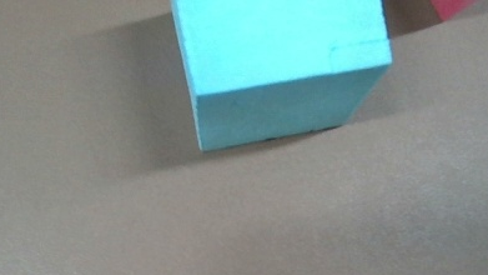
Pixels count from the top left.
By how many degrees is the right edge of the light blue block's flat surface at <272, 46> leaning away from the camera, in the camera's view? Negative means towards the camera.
7

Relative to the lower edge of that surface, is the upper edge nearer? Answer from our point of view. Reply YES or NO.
NO

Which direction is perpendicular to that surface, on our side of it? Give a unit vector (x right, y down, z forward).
x=0.06, y=-0.26, z=-0.96

